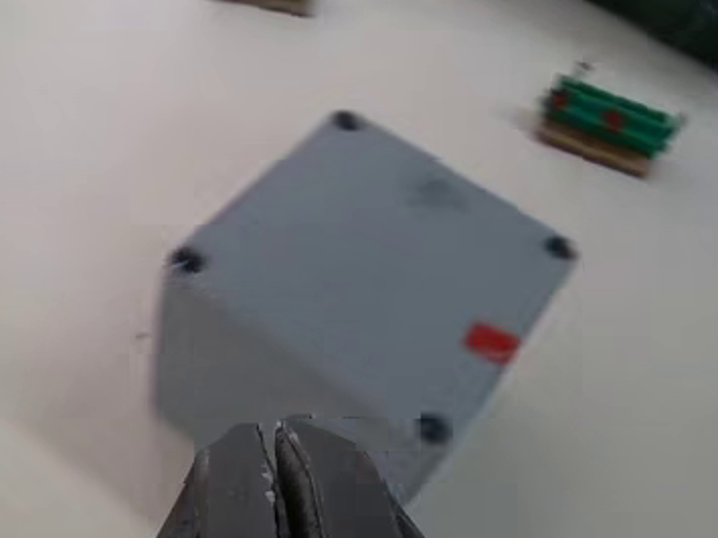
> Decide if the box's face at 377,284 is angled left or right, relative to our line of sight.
Right.
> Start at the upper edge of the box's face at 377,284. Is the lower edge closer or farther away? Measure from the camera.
Closer.
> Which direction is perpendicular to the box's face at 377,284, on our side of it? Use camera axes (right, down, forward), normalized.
x=0.32, y=-0.64, z=-0.70
